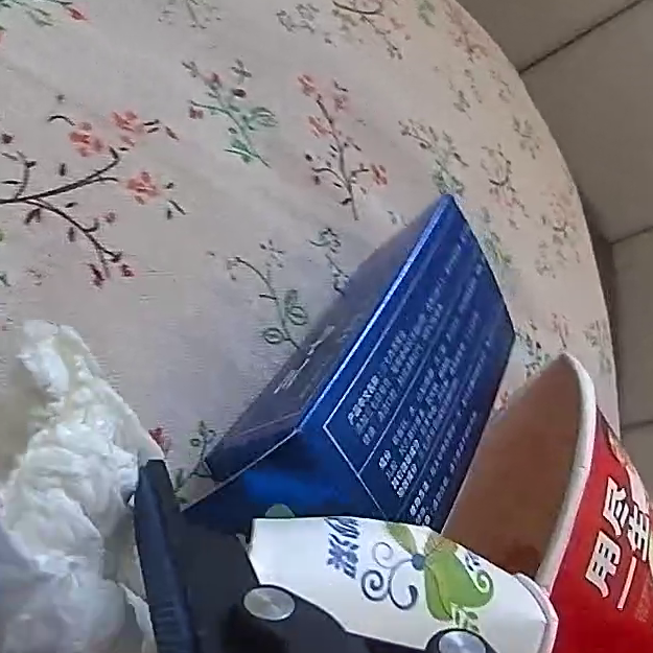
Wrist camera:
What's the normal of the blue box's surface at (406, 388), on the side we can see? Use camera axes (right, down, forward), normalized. [0.71, -0.26, -0.66]
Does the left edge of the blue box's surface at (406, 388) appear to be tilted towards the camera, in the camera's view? Yes
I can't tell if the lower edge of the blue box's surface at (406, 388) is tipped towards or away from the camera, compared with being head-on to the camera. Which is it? Towards
